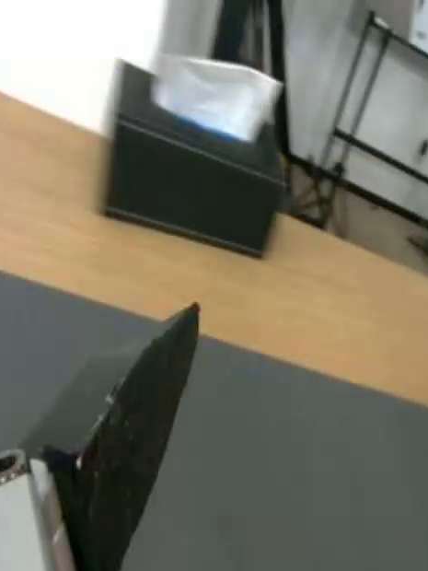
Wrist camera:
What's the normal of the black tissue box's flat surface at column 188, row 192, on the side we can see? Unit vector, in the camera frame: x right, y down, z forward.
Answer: [0.06, 0.59, -0.81]
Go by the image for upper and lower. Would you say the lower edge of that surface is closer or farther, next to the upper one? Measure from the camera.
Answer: Farther
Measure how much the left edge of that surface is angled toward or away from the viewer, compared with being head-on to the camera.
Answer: 1° toward
